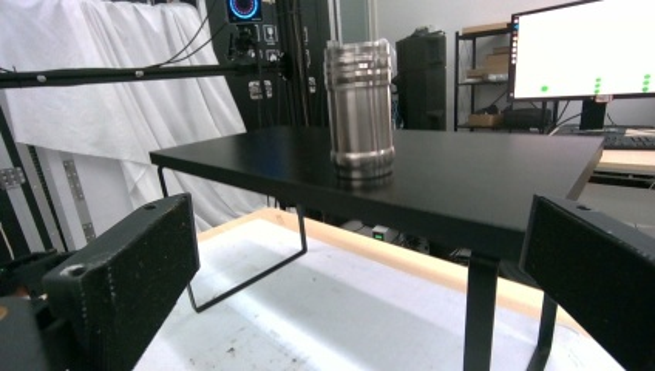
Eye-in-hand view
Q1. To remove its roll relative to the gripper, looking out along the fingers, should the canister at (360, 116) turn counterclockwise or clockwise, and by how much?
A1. Turn it 5° clockwise

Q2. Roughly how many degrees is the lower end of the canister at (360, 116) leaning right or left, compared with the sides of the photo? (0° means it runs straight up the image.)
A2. 3° right

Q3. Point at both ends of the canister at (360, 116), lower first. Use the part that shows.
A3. (364, 188) and (357, 39)

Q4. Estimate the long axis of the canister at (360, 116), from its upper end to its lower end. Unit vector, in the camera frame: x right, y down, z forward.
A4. (0.07, 0.95, 0.29)

